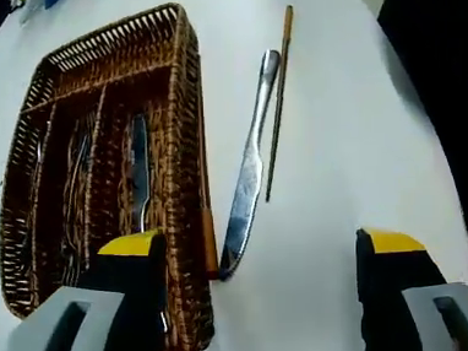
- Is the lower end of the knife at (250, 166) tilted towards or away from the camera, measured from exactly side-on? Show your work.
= Ends: lower (229, 281); upper (271, 49)
Axis, upper to lower (right, down, forward): (-0.19, 0.96, -0.22)
Result: Towards
